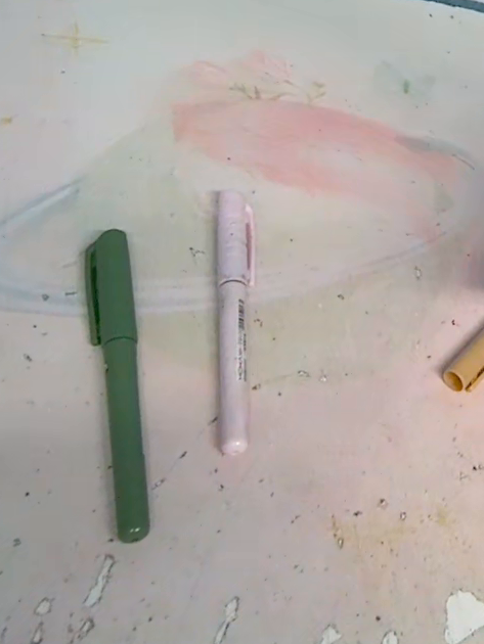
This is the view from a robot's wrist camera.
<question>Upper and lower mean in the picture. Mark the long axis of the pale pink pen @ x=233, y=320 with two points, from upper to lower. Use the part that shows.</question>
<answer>x=236, y=190 and x=230, y=454</answer>
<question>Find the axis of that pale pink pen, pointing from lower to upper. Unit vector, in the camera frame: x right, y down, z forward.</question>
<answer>(-0.01, -0.82, 0.57)</answer>
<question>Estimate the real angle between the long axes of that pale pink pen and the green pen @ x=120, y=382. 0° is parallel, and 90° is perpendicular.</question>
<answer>10°</answer>
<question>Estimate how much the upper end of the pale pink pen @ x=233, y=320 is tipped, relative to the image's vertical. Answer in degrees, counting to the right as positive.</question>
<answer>1</answer>
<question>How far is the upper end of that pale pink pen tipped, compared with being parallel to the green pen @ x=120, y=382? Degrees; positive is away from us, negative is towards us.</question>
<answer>1</answer>
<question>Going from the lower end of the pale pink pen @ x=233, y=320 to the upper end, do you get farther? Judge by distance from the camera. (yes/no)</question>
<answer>yes</answer>
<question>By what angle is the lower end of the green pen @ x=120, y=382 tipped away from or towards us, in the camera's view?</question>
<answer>32° towards</answer>
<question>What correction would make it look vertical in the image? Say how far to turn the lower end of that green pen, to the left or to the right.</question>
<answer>turn it 6° left</answer>
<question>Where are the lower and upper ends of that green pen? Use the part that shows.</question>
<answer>x=137, y=540 and x=104, y=229</answer>
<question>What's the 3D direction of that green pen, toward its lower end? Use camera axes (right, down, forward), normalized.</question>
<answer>(0.19, 0.81, -0.55)</answer>
